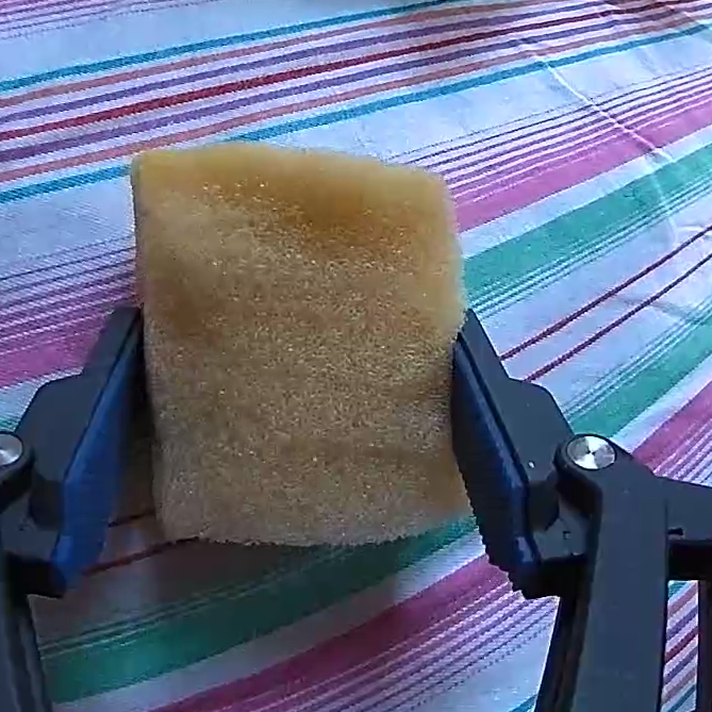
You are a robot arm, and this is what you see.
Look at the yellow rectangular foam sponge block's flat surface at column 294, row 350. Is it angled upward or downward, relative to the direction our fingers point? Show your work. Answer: Normal (right, down, forward): x=0.23, y=0.04, z=-0.97
Fingers: x=-0.10, y=-0.55, z=0.83
Result: up
